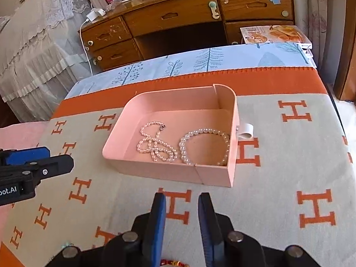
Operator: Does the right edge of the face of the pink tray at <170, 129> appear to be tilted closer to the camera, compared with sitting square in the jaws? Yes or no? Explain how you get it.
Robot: Normal (right, down, forward): x=-0.30, y=-0.63, z=-0.72
Line between the fingertips: x=1.00, y=0.00, z=-0.01
Result: Yes.
